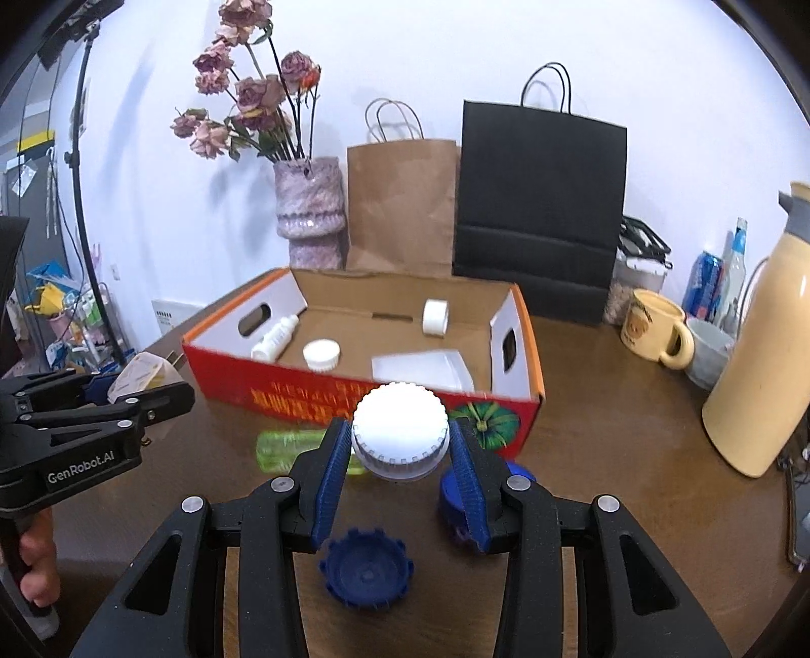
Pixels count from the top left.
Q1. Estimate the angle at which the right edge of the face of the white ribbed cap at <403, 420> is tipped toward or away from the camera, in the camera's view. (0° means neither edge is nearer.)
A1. 1 deg away from the camera

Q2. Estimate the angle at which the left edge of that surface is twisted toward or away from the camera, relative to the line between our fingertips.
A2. 0 deg

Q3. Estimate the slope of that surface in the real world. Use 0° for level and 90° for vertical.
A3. 14 deg

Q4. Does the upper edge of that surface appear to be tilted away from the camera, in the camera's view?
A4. yes

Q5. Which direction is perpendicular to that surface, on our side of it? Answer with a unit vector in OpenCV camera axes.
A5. [0.02, -0.73, -0.69]

